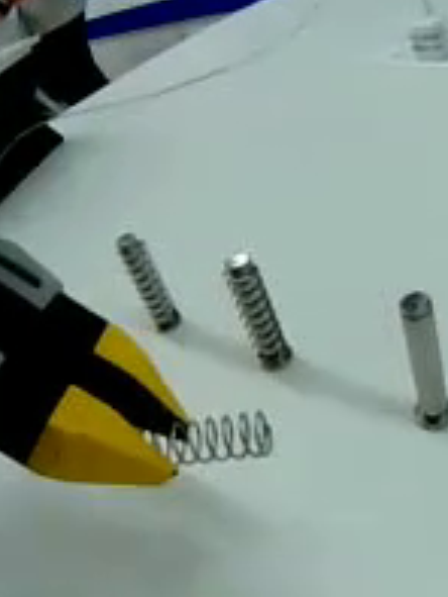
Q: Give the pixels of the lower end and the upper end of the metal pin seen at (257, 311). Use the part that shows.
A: (278, 367) and (235, 255)
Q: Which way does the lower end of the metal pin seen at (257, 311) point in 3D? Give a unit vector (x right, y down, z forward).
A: [0.33, 0.77, 0.55]
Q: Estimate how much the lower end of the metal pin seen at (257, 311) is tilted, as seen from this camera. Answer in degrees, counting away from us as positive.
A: 36
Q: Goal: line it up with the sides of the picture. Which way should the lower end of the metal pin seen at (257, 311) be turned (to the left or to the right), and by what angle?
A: turn it 22 degrees left
